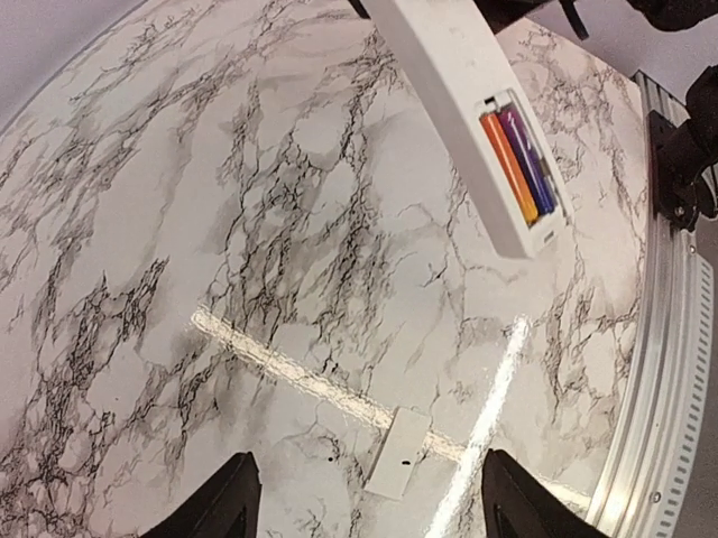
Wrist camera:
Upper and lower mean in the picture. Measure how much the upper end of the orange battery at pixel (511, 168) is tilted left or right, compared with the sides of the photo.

24° left

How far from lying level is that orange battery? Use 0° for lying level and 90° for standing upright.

28°

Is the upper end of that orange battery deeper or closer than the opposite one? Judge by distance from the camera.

closer

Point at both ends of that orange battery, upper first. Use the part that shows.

(486, 115) and (534, 222)

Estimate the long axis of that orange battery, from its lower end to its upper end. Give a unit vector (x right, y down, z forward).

x=-0.49, y=-0.84, z=-0.23

